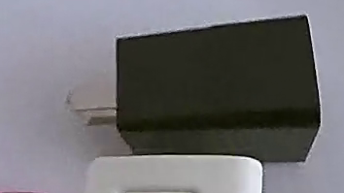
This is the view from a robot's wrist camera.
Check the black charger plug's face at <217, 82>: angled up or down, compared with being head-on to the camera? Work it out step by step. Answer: Normal (right, down, forward): x=-0.16, y=-0.29, z=-0.94
Result: up
